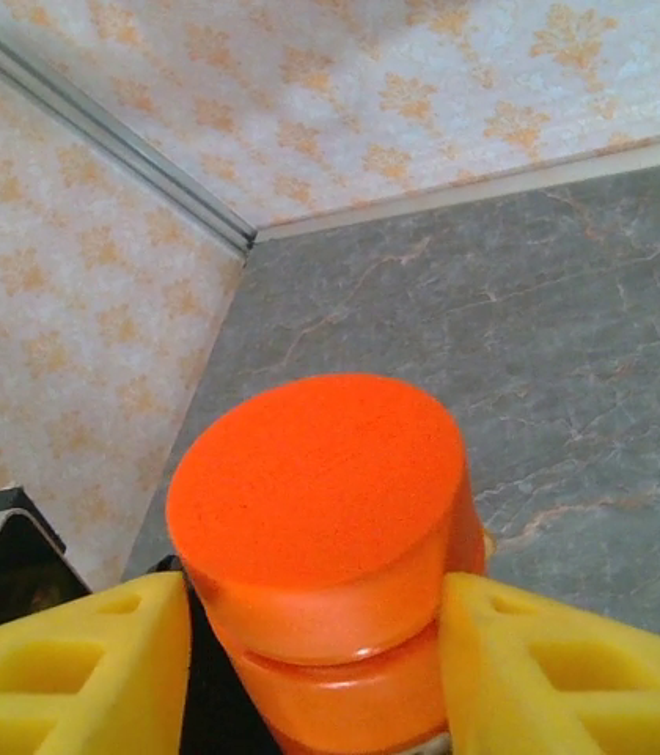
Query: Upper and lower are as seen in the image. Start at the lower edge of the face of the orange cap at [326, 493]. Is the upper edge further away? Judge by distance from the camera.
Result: yes
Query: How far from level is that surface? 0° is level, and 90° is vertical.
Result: 35°
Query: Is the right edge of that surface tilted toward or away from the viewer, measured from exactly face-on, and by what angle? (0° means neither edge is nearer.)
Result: toward the viewer by 14°
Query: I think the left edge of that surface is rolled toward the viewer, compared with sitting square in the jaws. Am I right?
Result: no
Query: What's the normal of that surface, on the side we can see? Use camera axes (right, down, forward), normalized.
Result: (-0.18, -0.80, -0.57)
